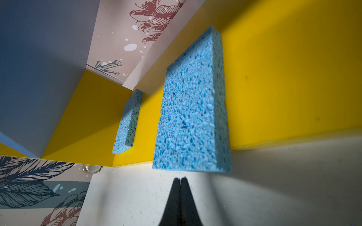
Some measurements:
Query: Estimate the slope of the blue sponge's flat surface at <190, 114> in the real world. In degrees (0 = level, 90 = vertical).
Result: 0 degrees
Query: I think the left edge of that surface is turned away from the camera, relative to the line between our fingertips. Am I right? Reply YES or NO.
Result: YES
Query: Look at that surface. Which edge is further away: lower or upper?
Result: upper
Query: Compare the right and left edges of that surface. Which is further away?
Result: left
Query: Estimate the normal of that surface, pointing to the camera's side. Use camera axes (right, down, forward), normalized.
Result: (-0.76, -0.32, -0.56)
